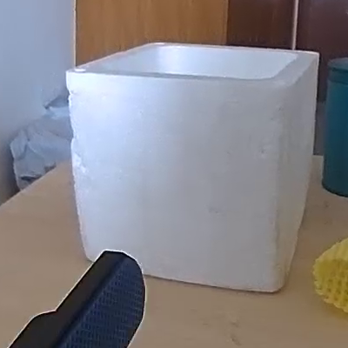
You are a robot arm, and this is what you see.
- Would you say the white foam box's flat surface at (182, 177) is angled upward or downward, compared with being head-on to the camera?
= Down.
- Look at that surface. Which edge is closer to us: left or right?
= Right.
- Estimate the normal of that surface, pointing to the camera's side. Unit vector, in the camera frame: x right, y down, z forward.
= [-0.36, 0.34, -0.87]
